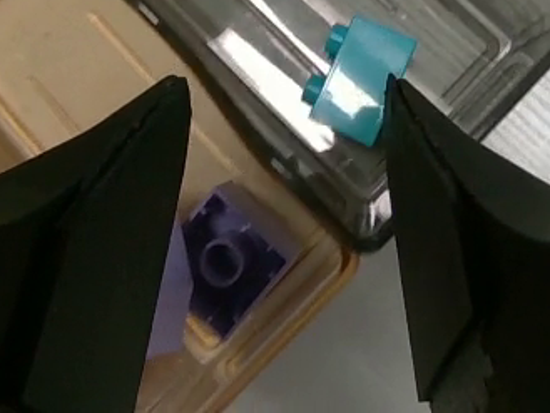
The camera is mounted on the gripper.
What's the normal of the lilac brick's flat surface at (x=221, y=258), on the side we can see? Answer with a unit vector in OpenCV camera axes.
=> [-0.22, 0.15, -0.96]
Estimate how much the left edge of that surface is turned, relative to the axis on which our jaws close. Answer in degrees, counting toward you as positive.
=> -10
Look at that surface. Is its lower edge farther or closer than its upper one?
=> farther
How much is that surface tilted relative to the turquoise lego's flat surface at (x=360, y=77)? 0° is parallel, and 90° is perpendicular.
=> 4°
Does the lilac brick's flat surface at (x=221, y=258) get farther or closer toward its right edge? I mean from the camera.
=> closer
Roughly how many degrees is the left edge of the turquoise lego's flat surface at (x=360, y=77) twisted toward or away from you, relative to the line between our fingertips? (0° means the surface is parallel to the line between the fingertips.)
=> 5° away from me
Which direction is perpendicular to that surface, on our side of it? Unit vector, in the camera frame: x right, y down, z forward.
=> [-0.15, 0.13, -0.98]
